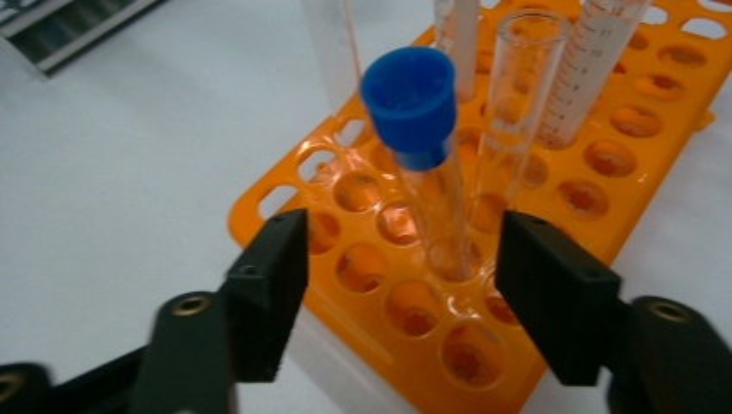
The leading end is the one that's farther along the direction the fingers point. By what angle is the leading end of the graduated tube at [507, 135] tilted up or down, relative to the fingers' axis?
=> down by 52°
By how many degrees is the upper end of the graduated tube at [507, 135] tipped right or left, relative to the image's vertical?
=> right by 14°
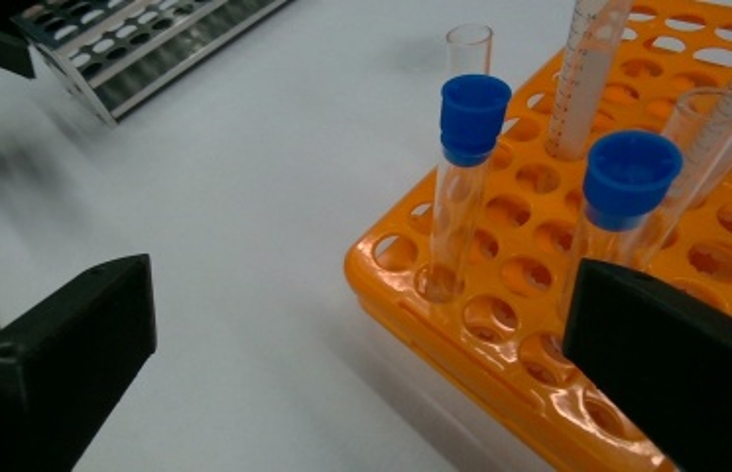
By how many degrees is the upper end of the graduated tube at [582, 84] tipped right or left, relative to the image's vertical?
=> right by 15°
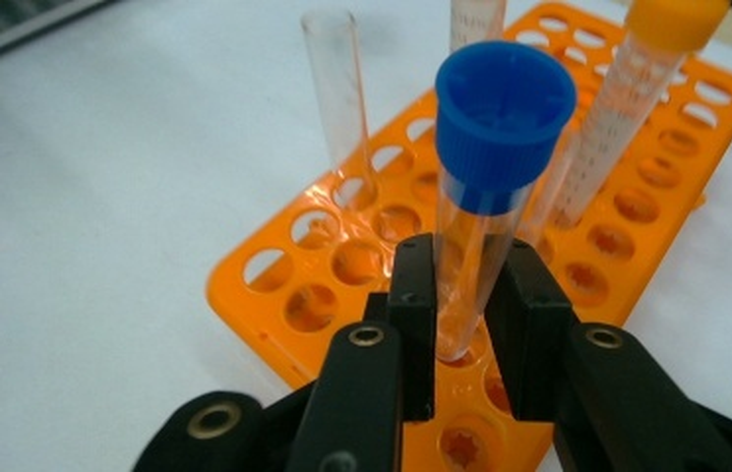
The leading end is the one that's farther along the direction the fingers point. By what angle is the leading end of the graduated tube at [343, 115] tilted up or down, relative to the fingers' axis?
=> down by 55°
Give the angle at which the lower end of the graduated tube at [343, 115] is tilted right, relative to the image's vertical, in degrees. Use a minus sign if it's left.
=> 8
